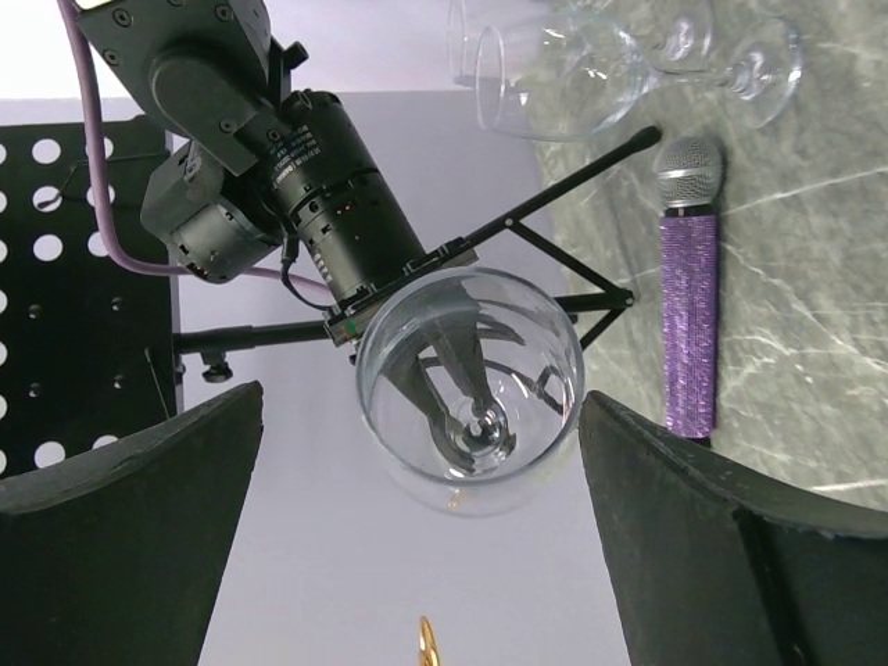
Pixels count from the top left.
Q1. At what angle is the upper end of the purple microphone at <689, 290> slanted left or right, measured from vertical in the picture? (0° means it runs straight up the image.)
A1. 1 deg right.

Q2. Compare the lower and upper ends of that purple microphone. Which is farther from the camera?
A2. Lower.

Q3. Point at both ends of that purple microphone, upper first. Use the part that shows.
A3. <690, 137> and <687, 437>

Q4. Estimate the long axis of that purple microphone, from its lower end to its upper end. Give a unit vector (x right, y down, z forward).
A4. [-0.10, -0.97, -0.24]

